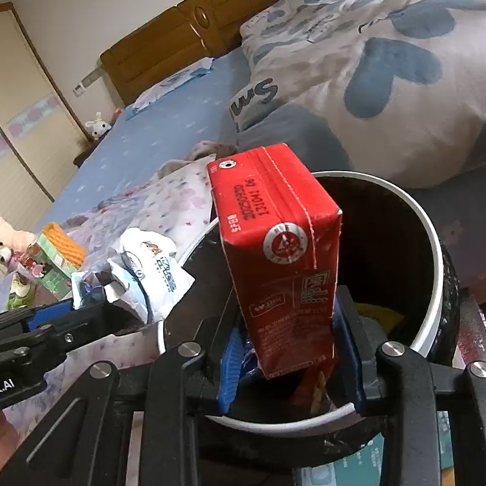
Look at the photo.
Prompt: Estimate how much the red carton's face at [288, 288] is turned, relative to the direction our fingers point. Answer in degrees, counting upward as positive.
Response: -20

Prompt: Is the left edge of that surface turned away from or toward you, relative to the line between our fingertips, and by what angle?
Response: 12° toward me

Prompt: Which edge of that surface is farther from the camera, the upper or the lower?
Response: The lower edge

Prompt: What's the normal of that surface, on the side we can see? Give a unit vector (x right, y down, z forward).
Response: x=0.09, y=0.63, z=-0.77

